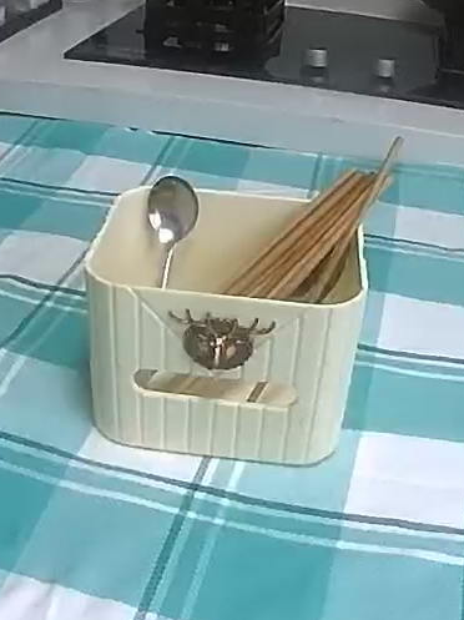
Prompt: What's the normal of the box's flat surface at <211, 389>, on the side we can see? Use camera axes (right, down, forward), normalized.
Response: [-0.10, 0.57, -0.82]

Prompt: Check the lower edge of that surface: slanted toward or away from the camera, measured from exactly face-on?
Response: away

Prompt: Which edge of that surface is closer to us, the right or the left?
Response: right

